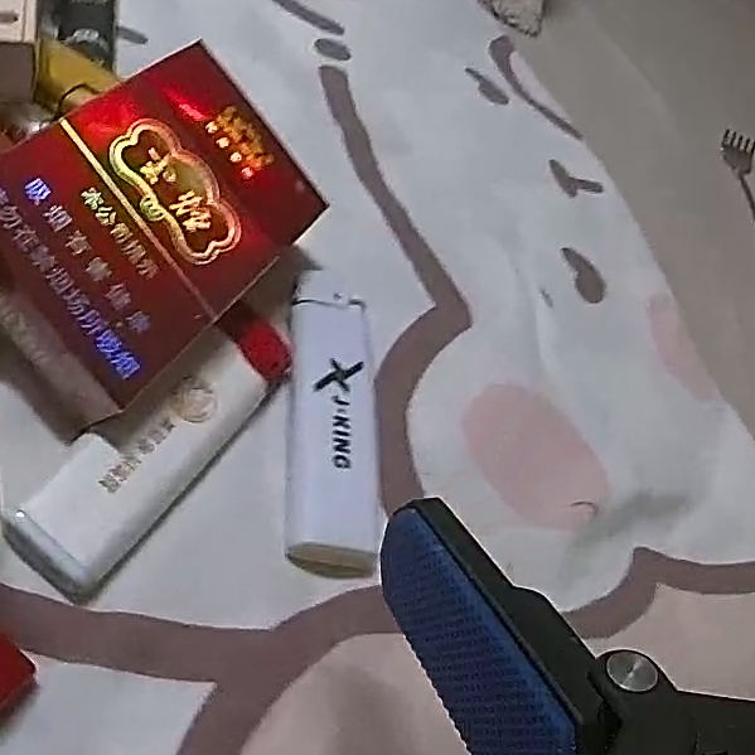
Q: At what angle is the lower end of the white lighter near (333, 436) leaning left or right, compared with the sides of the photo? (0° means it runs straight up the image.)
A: 0°
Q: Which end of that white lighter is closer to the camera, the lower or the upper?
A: lower
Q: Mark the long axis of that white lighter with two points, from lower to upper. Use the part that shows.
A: (331, 578) and (330, 293)
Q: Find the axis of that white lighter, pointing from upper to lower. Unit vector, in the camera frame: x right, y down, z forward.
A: (0.06, 0.81, -0.59)
